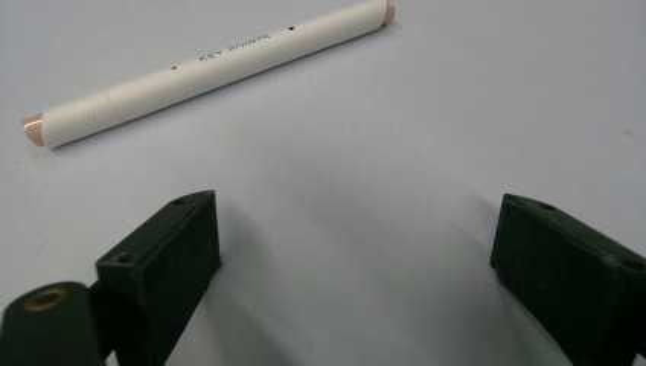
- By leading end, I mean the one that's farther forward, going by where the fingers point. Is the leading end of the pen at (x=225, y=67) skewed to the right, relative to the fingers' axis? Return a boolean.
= true
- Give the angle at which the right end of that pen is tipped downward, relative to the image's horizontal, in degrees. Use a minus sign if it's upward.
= -19
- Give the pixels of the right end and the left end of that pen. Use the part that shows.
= (x=395, y=8) and (x=27, y=138)
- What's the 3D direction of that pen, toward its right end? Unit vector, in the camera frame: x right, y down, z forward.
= (0.88, -0.41, 0.22)
